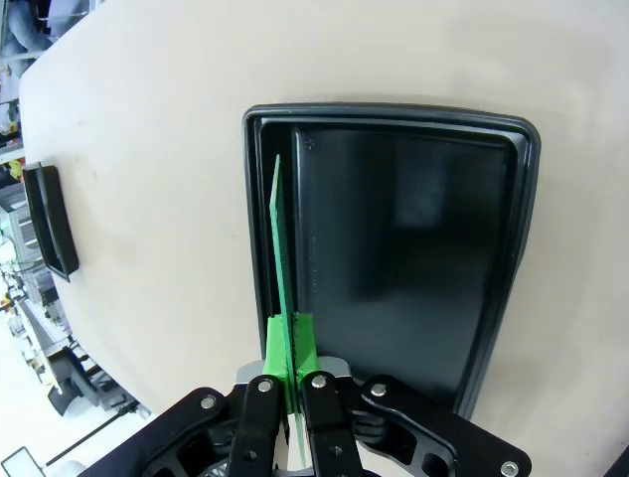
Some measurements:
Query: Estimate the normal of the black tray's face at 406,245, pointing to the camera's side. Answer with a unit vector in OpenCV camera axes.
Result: (-0.54, 0.31, -0.78)
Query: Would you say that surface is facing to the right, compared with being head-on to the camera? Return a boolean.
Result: false
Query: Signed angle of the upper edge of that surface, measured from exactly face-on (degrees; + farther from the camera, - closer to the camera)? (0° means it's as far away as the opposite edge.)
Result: -20
